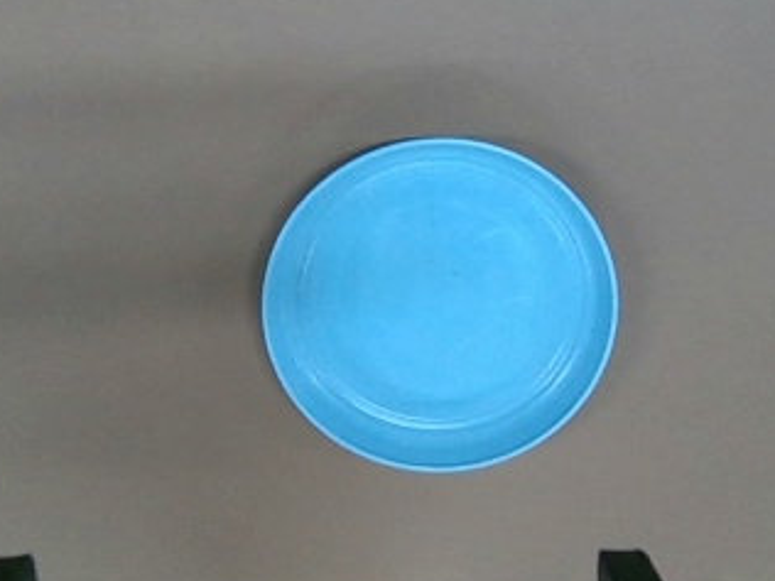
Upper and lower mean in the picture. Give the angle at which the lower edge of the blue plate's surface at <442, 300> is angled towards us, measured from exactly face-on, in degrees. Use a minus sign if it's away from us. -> -19
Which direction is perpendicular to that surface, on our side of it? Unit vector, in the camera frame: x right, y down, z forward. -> (-0.02, 0.31, -0.95)
